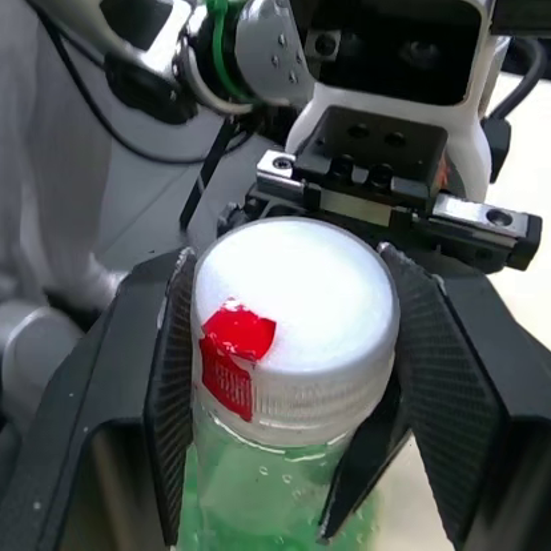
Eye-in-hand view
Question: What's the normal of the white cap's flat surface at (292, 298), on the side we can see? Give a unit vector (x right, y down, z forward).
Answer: x=0.09, y=-0.74, z=-0.67

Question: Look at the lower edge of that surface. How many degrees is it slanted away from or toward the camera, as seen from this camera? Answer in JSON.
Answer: {"direction": "toward", "degrees": 45}

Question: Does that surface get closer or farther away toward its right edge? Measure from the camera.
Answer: Farther away

